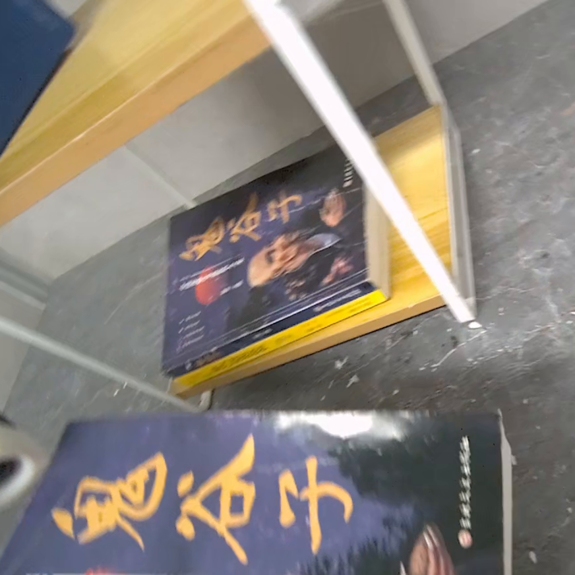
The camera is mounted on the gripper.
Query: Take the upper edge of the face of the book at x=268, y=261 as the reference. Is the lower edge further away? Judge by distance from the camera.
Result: No
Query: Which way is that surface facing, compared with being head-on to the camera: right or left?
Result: Left
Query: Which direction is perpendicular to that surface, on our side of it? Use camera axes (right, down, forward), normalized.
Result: x=-0.64, y=-0.48, z=-0.60
